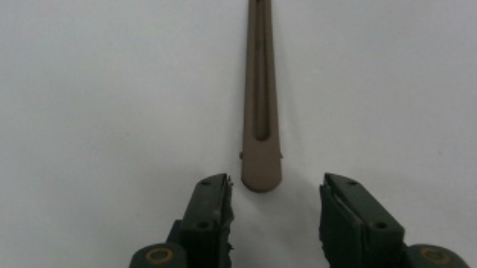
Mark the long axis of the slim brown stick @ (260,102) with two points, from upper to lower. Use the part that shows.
(259,0) and (261,192)
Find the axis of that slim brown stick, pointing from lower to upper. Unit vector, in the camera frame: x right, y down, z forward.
[0.01, -0.94, 0.34]
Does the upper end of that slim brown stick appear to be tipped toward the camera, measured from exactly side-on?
nope
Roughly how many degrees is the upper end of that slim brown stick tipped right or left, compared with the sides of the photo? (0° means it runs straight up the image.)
left by 1°
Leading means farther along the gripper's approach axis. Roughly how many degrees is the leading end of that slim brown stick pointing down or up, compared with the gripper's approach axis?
up by 60°
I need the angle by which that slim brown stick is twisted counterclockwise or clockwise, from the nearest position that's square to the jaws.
0°
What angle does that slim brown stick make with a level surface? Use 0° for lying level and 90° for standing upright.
9°
